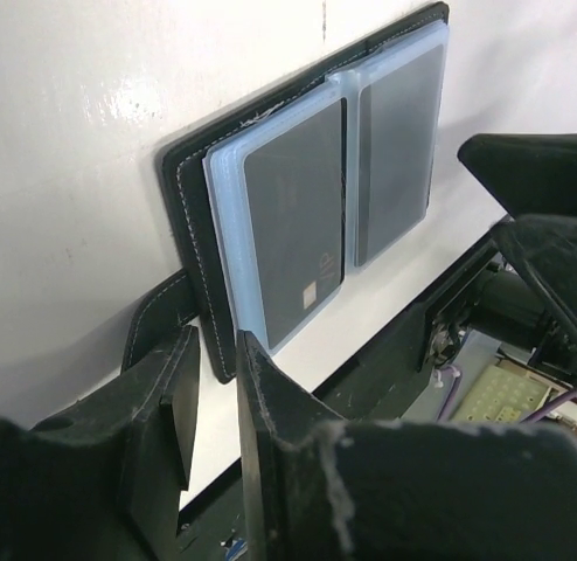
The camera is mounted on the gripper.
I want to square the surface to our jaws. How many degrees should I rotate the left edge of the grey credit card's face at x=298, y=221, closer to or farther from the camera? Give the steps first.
Normal (right, down, forward): (0.77, 0.37, -0.52)
Line between the fingertips: (0.99, 0.01, 0.12)
Result: Turn it farther from the camera by 45°.
